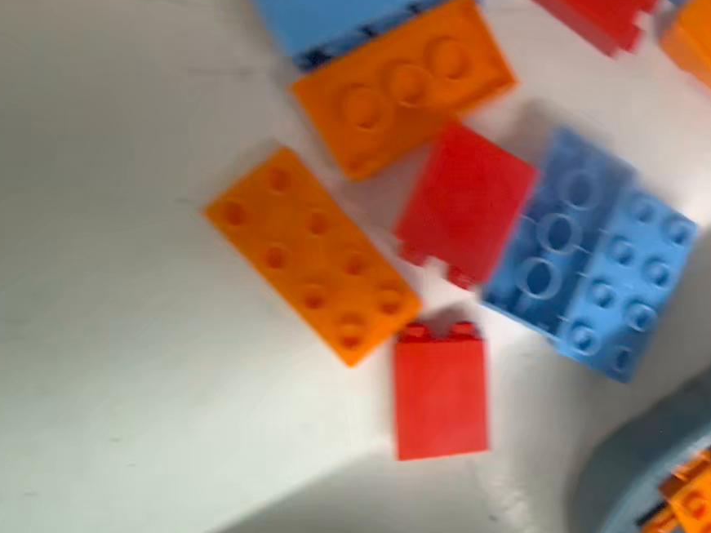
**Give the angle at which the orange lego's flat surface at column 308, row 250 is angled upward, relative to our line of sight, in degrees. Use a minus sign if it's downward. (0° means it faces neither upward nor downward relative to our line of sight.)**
0

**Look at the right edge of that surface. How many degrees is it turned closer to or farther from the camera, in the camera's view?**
11 degrees closer

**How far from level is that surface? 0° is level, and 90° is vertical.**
2 degrees

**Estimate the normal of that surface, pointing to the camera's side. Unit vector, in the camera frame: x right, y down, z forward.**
x=-0.12, y=0.02, z=-0.99

